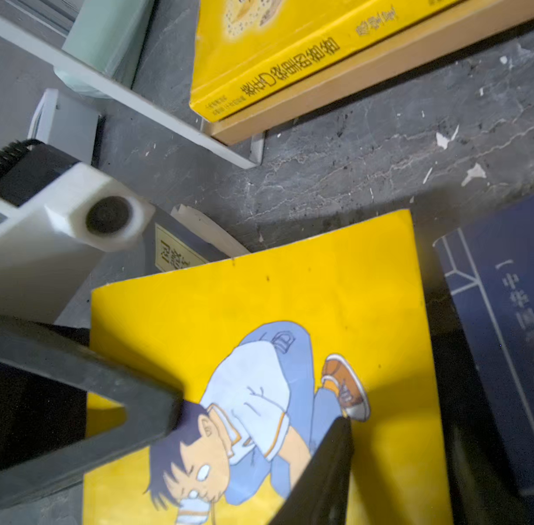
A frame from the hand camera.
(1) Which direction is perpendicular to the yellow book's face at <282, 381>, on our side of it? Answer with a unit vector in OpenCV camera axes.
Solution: x=-0.67, y=-0.21, z=-0.71
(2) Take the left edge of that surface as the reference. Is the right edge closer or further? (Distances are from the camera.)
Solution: Closer
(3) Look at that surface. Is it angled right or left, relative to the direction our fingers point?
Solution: Left
